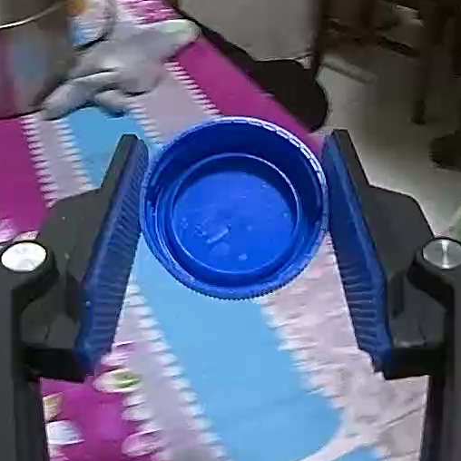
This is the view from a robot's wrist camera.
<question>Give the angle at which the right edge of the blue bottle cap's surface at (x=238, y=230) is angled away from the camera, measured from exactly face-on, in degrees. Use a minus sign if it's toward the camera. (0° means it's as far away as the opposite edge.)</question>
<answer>2</answer>
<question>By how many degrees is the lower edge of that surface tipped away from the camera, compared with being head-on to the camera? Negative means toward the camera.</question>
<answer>-11</answer>
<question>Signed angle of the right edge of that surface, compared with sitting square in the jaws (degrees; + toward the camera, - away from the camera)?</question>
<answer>-1</answer>
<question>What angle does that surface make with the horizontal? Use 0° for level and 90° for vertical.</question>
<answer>31 degrees.</answer>
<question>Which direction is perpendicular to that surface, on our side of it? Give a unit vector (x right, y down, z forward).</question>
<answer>(0.03, -0.19, -0.98)</answer>
